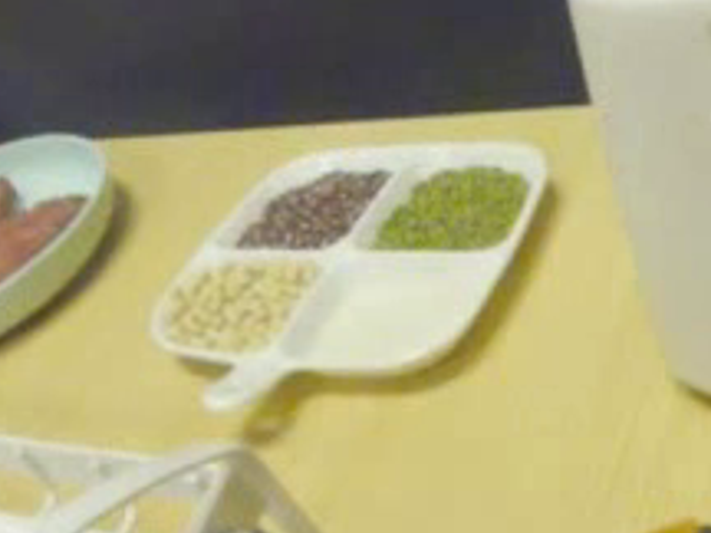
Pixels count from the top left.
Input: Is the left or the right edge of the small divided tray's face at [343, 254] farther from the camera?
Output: The left edge
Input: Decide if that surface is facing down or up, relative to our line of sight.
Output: Up
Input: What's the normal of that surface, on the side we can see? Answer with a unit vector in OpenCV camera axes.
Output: (-0.36, -0.77, -0.53)
